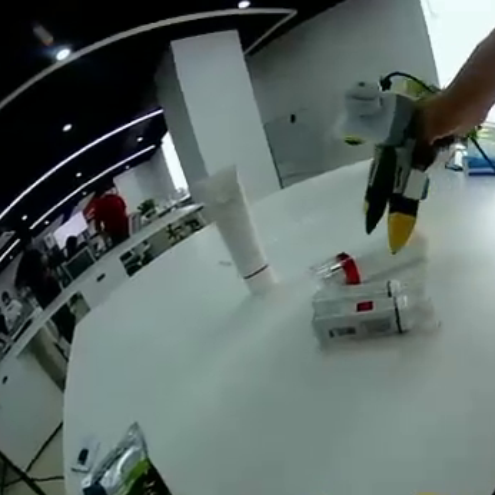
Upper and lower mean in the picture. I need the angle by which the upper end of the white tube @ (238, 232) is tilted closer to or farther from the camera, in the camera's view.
12 degrees closer
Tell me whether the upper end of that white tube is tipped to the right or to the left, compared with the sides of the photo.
left
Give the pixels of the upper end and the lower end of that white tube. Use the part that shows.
(214, 173) and (264, 291)
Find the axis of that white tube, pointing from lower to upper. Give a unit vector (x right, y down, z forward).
(-0.40, -0.88, -0.25)
